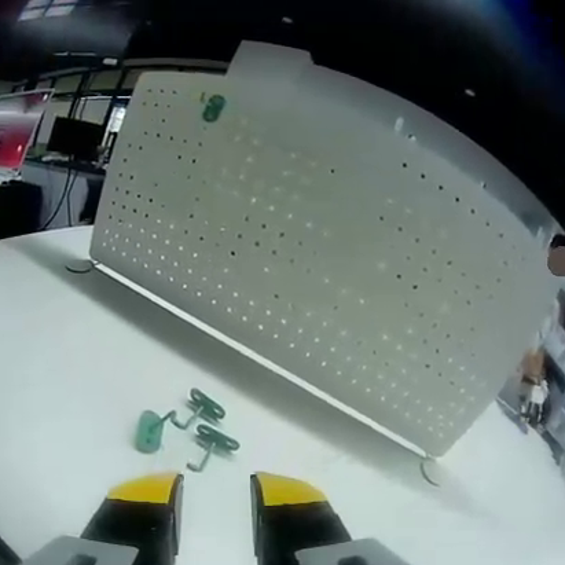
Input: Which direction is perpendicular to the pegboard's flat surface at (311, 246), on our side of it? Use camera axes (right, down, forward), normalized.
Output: x=-0.22, y=0.19, z=-0.96
